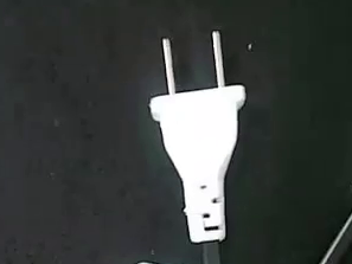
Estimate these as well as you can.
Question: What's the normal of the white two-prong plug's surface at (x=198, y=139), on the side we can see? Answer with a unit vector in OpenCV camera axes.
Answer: [-0.02, -0.11, -0.99]

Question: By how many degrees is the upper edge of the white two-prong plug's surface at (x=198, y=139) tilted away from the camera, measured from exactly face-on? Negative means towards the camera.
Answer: 6

